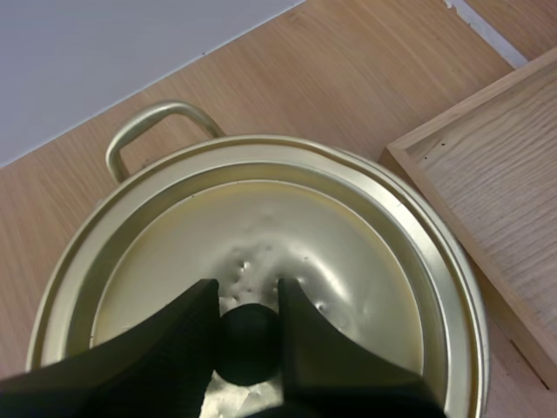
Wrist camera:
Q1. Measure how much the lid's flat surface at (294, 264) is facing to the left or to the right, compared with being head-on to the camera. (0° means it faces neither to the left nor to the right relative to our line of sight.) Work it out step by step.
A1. Normal (right, down, forward): (-0.06, -0.19, -0.98)
Result: to the left by 1 degree

